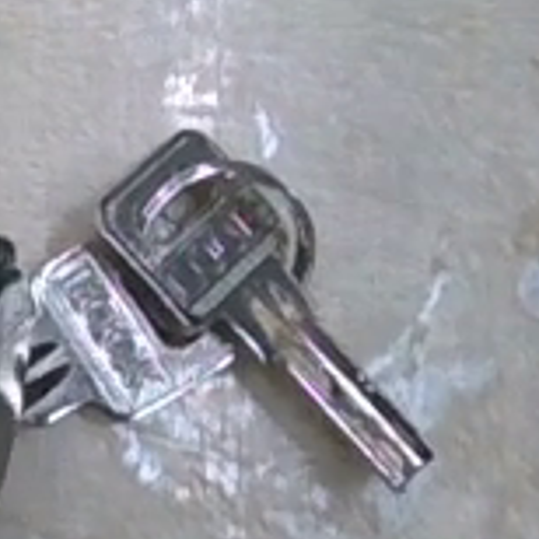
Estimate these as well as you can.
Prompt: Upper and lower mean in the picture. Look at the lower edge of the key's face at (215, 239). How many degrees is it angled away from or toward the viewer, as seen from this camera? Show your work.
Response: Normal (right, down, forward): [0.31, -0.20, -0.93]
Result: Toward by 13 deg.

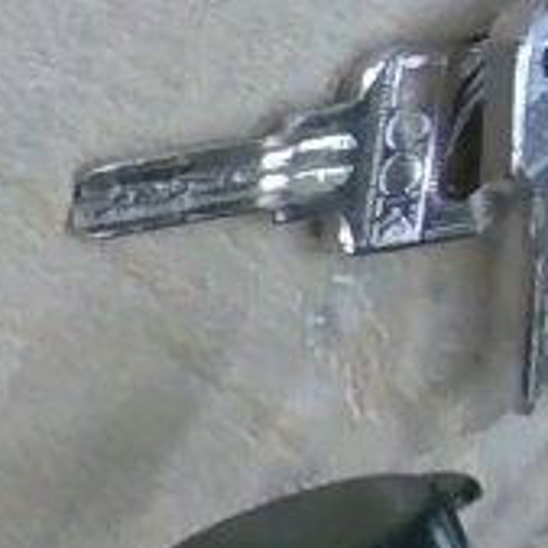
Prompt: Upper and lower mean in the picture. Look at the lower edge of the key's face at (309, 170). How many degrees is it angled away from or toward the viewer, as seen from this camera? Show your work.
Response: Normal (right, down, forward): [0.61, 0.16, -0.78]
Result: Away by 8 deg.

